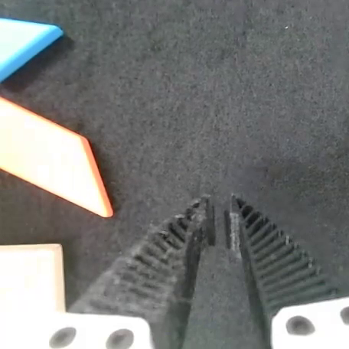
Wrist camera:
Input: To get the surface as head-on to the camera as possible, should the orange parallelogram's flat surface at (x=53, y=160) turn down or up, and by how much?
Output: Turn it up by 1°
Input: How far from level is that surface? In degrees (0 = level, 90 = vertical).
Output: 0°
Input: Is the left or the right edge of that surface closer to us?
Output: Right
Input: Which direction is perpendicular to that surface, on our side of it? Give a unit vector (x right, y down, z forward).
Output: [-0.12, 0.06, -0.99]
